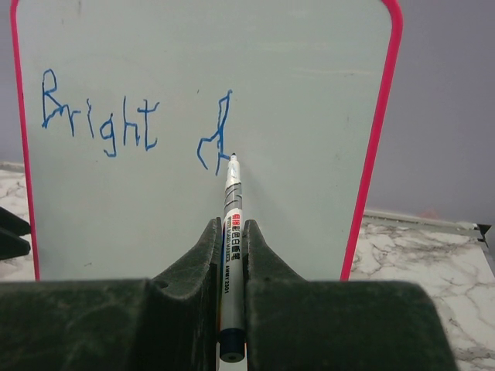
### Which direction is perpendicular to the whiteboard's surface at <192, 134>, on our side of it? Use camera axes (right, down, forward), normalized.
(-0.31, 0.22, -0.92)

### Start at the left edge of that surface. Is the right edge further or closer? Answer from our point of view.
closer

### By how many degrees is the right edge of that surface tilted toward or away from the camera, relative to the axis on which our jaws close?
17 deg toward the camera

